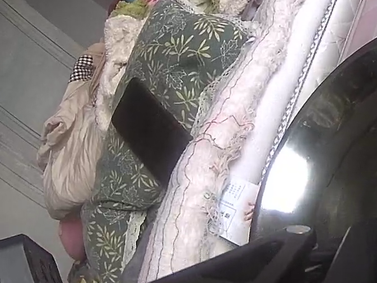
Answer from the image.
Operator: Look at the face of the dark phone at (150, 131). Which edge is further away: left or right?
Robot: Left
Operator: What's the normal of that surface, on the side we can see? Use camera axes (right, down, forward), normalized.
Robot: (-0.61, 0.04, -0.79)
